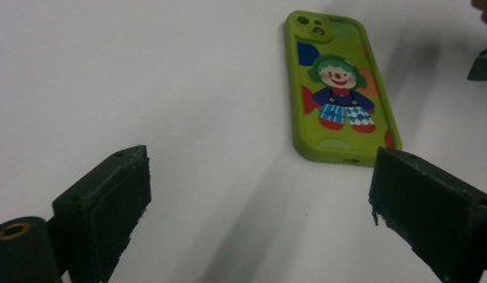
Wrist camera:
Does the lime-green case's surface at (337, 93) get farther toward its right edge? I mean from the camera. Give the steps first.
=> Normal (right, down, forward): (0.14, -0.48, -0.87)
Result: Yes
